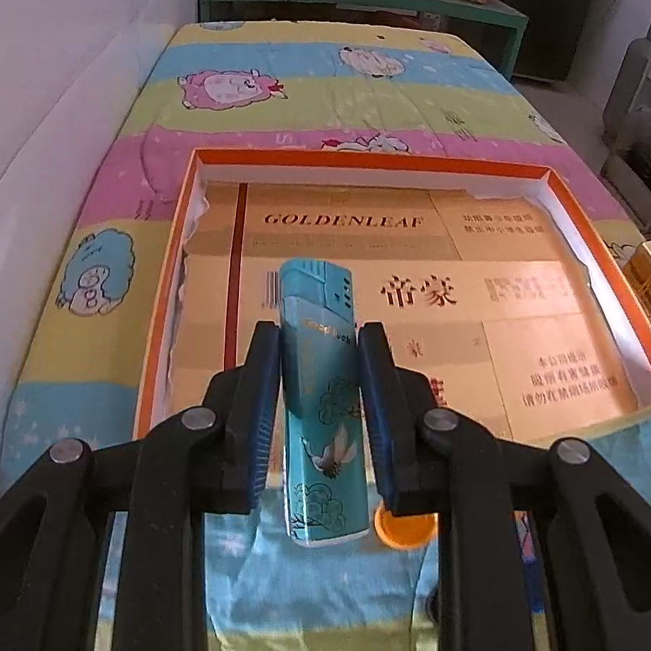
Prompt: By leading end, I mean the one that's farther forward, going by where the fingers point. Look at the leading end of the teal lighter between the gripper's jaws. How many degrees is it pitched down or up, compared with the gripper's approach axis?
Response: Up by 42 deg

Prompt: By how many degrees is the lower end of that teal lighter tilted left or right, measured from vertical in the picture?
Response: Right by 3 deg

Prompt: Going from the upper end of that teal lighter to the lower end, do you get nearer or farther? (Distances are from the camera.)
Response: Nearer

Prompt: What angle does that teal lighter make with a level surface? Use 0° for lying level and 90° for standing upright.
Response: 14 deg

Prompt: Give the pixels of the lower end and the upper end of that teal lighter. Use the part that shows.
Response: (330, 545) and (314, 258)

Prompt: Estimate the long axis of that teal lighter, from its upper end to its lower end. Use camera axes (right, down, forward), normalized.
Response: [0.06, 0.94, -0.33]

